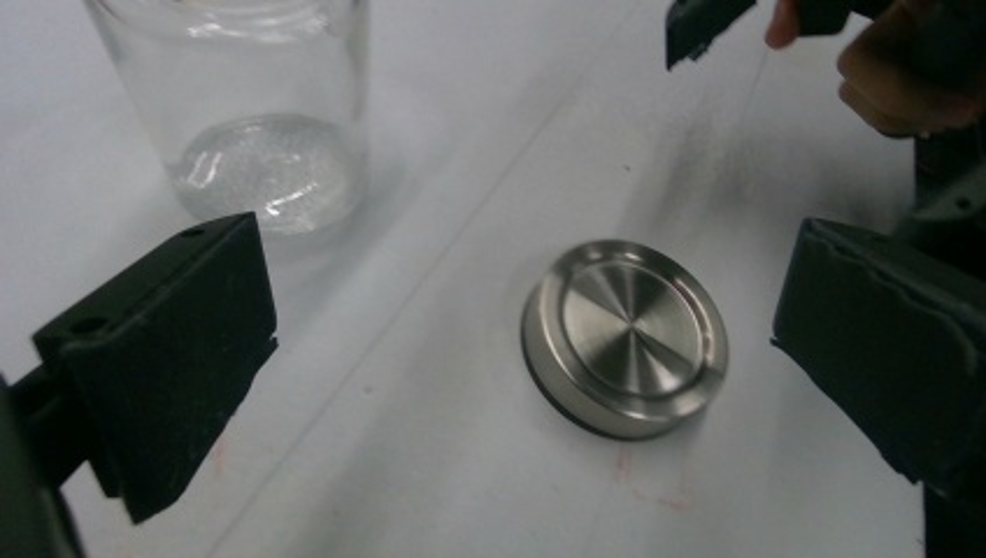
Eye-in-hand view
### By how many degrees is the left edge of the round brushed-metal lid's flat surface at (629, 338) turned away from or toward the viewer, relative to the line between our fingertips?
12° toward

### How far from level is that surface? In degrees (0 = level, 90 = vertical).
1°

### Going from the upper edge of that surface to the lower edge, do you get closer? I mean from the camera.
yes

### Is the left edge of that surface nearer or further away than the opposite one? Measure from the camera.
nearer

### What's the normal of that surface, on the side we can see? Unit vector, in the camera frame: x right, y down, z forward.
(0.22, -0.53, -0.82)

